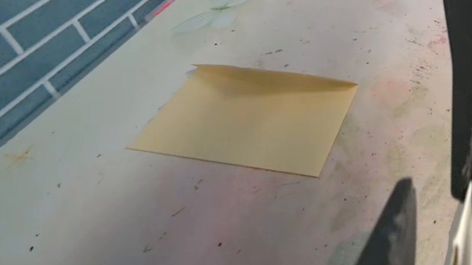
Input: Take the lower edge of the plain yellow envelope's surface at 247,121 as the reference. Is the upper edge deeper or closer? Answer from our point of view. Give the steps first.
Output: Normal (right, down, forward): [-0.36, -0.61, -0.71]
Result: deeper
